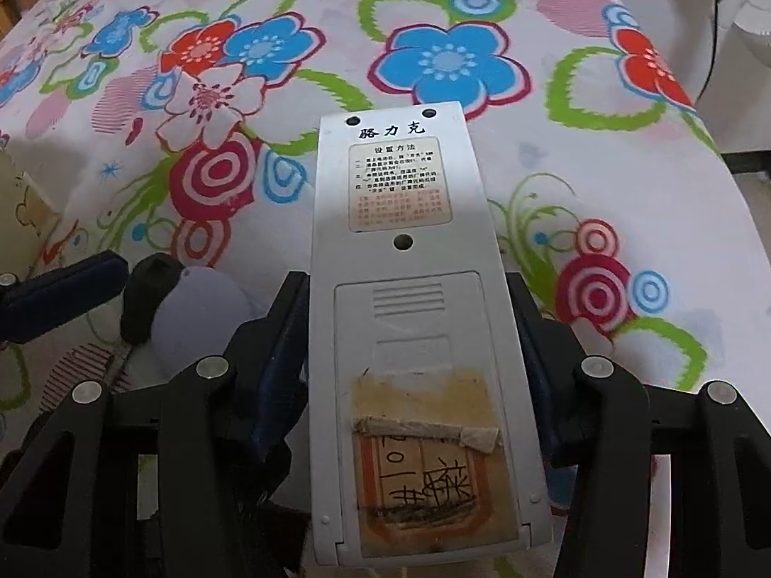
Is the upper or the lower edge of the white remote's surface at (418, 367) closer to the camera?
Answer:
lower
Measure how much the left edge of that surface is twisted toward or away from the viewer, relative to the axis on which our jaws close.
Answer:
5° away
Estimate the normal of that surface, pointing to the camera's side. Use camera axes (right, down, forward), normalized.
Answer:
x=-0.12, y=-0.45, z=-0.88
